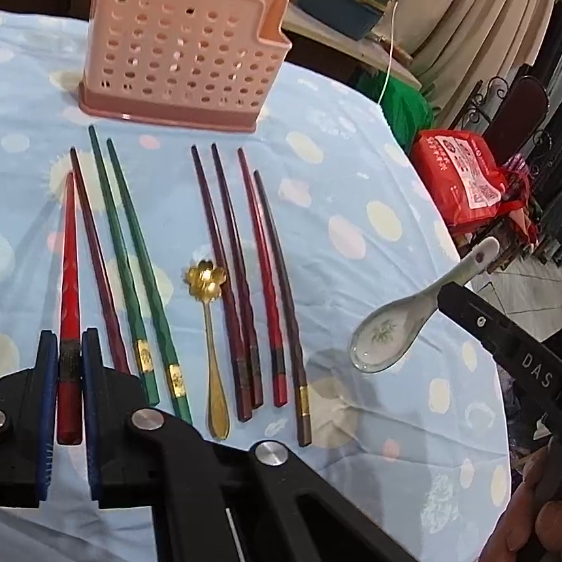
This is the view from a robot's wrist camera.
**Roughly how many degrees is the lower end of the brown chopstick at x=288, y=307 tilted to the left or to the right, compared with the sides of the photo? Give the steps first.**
Ends: lower x=305, y=446; upper x=255, y=170
Result: to the right by 10°

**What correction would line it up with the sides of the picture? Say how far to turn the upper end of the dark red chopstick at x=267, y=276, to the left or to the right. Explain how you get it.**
Ends: upper x=239, y=147; lower x=281, y=406
Result: turn it to the right by 9°

